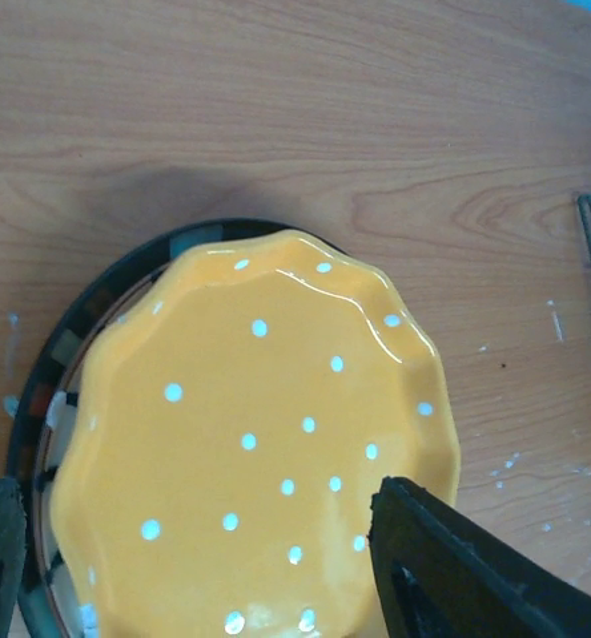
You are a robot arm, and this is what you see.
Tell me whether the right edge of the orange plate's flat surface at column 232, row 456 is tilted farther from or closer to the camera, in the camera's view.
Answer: farther
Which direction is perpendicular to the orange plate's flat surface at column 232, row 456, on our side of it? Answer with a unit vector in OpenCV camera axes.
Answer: (0.64, -0.08, -0.76)
